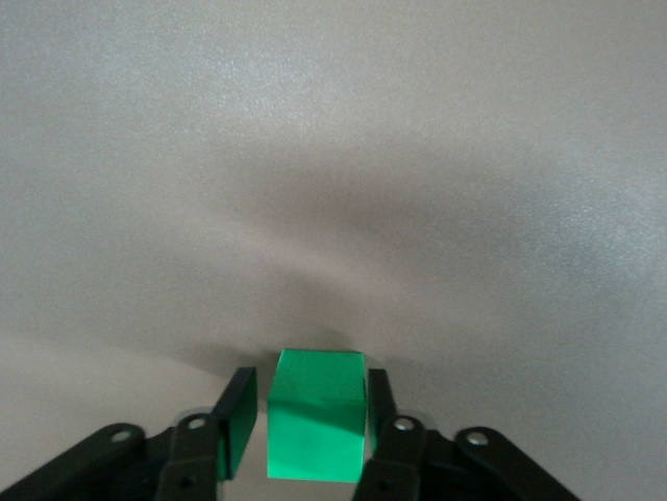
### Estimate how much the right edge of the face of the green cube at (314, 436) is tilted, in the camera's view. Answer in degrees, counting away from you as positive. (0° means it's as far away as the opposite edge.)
-4

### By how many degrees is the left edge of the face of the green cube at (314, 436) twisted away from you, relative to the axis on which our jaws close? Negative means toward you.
0

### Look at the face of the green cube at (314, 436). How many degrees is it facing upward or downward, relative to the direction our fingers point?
Down by 3 degrees

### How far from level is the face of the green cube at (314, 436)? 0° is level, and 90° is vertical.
7 degrees

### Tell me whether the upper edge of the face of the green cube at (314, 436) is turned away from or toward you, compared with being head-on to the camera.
Toward

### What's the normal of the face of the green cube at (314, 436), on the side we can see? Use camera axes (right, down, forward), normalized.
[-0.01, 0.13, -0.99]

